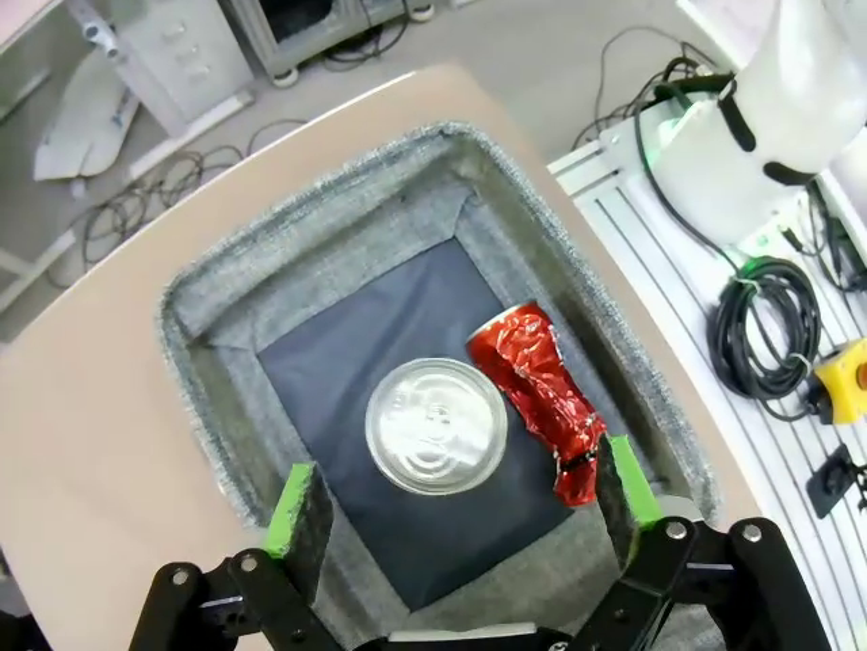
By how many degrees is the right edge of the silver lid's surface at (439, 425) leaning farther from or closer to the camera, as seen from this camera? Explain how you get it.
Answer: Normal (right, down, forward): (0.01, -0.18, -0.98)
Result: 1° farther
